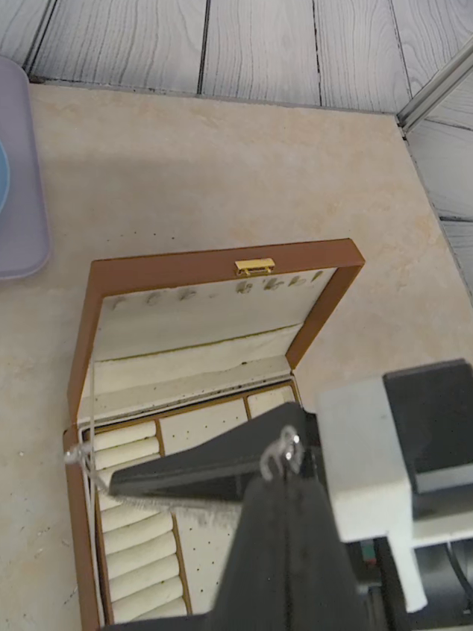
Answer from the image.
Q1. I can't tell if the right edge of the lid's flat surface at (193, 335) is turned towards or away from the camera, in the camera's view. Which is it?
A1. away from the camera

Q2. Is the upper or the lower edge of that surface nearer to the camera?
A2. the upper edge

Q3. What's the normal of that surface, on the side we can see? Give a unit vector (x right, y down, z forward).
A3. [0.36, 0.81, -0.46]

